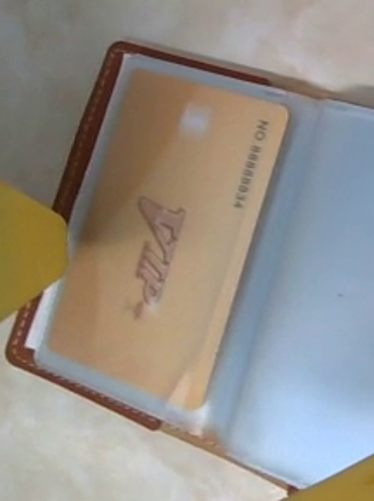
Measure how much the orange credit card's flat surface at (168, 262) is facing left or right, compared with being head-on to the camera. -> Left by 38°.
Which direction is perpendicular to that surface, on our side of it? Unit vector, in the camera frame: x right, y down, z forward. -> [-0.60, -0.06, -0.80]
